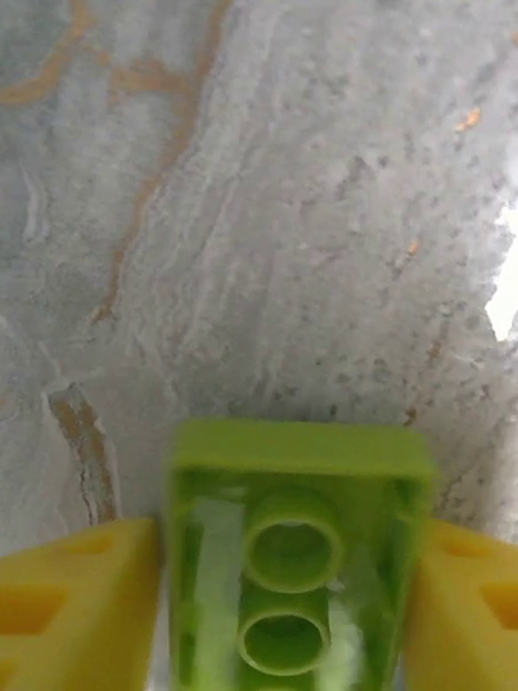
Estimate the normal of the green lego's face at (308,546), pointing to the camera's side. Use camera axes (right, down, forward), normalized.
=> (-0.05, 0.33, -0.94)
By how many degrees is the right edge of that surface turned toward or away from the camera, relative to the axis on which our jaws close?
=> Toward by 1°
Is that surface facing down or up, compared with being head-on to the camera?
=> Down
